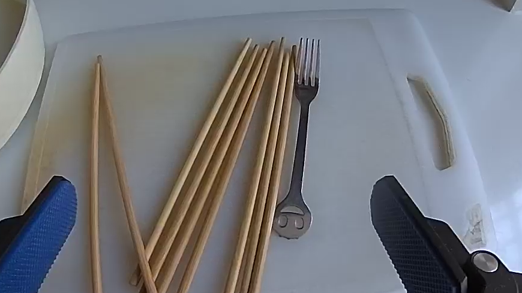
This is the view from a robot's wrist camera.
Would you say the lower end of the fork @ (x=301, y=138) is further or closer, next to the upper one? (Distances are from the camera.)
Closer
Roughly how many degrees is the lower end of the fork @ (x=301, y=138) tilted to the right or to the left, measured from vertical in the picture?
Left by 6 degrees
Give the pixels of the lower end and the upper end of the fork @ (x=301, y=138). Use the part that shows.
(x=288, y=238) and (x=310, y=38)
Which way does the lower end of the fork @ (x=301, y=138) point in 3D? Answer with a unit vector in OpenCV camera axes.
x=-0.15, y=0.90, z=-0.42
